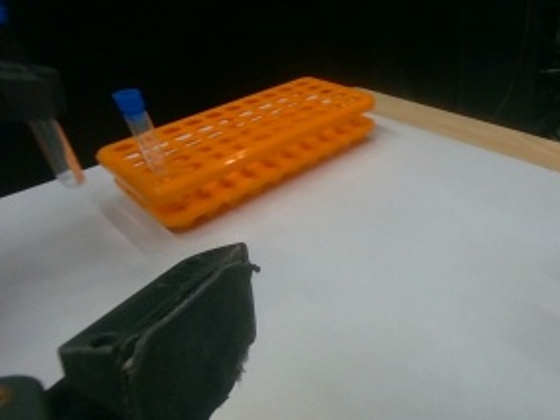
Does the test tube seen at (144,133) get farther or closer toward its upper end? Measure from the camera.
closer
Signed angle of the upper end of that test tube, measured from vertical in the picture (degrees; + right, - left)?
-25
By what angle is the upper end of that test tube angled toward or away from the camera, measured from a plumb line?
toward by 12 deg
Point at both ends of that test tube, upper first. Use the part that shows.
(124,90) and (162,174)
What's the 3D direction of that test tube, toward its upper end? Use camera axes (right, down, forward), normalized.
[-0.14, -0.71, -0.69]
